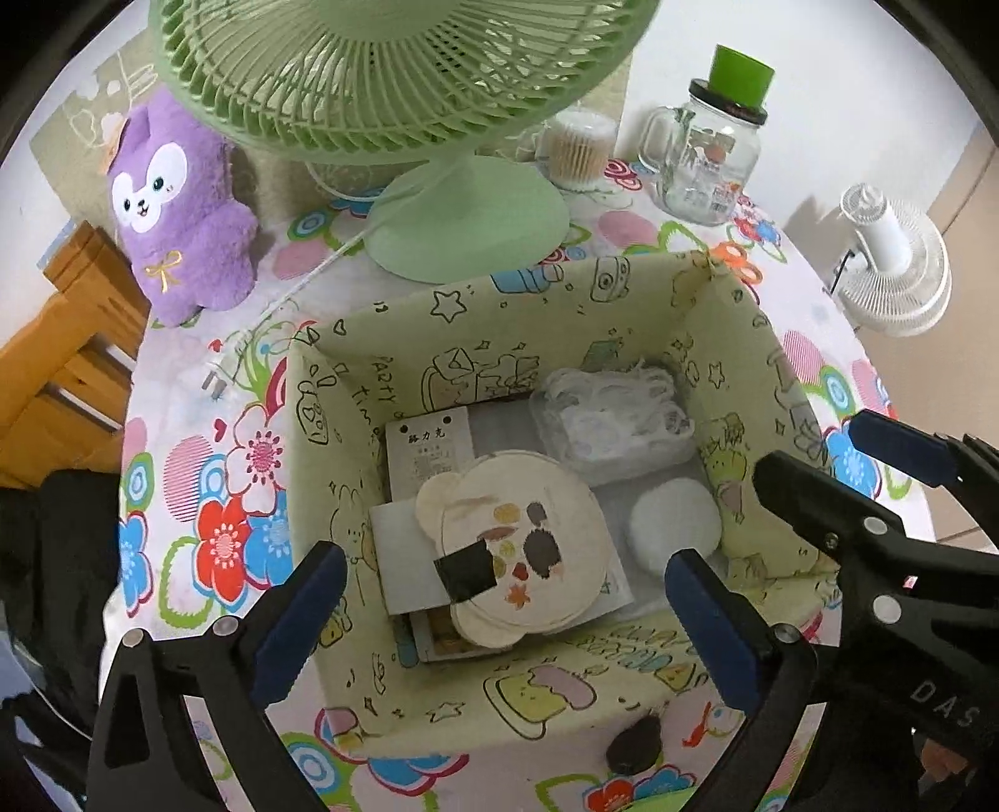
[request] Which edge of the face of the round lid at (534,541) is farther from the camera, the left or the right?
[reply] the right edge
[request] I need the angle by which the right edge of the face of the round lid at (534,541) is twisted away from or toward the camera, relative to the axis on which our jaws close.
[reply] away from the camera by 19°
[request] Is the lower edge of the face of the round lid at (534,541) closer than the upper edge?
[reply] yep
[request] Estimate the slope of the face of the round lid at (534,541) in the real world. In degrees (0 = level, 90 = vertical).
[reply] 21°
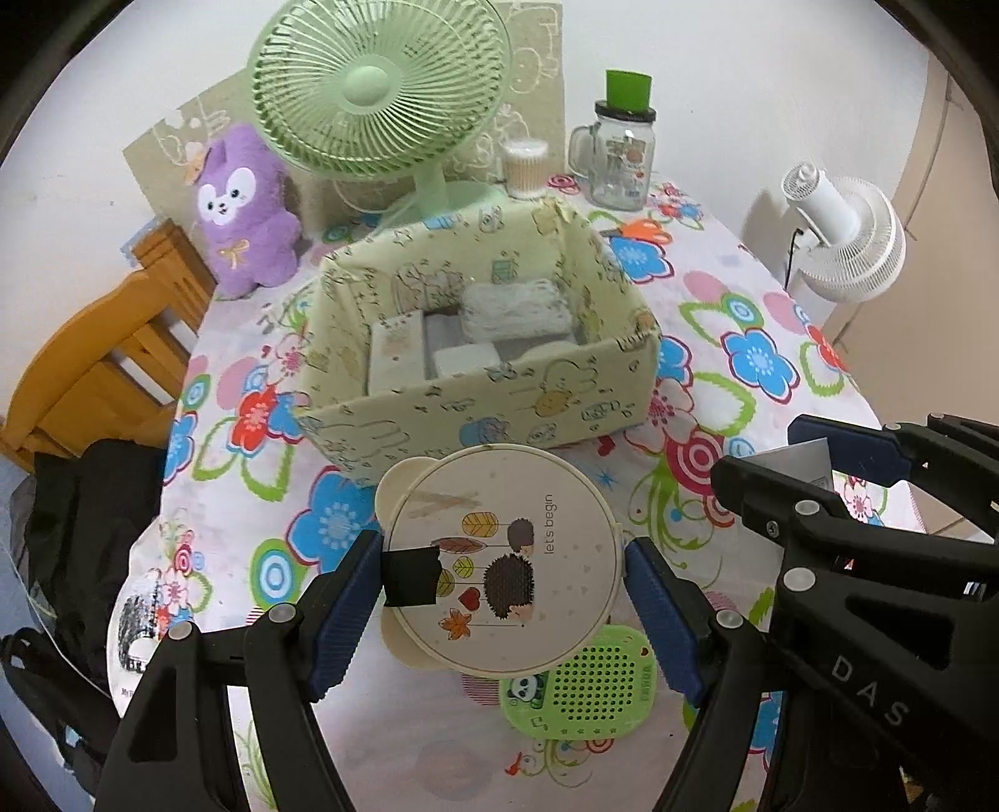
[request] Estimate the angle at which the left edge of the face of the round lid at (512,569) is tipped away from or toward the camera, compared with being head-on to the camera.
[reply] toward the camera by 2°
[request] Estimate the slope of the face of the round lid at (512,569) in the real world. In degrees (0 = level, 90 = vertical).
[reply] 11°
